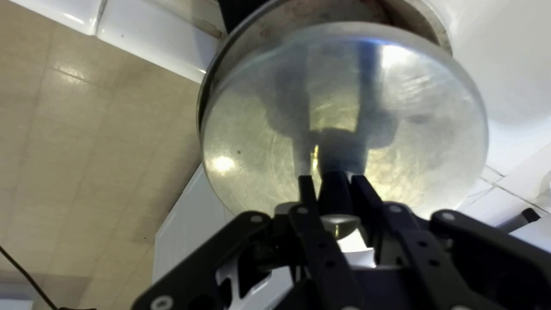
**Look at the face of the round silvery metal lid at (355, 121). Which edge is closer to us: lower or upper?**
the upper edge

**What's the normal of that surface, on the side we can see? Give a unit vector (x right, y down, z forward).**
x=-0.07, y=0.60, z=-0.80

